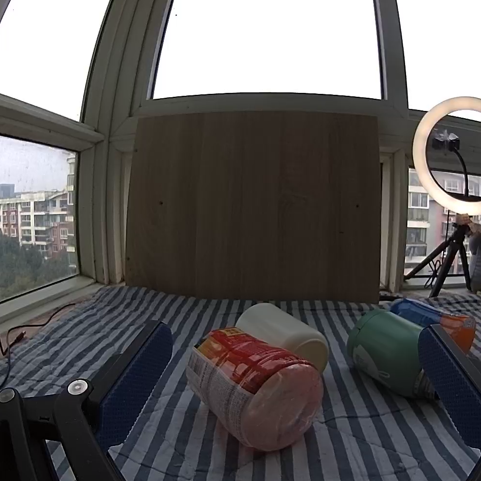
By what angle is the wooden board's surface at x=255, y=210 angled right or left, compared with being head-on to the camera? 6 deg left.
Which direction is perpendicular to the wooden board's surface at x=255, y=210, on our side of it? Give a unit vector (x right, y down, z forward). x=-0.15, y=-0.01, z=-0.99
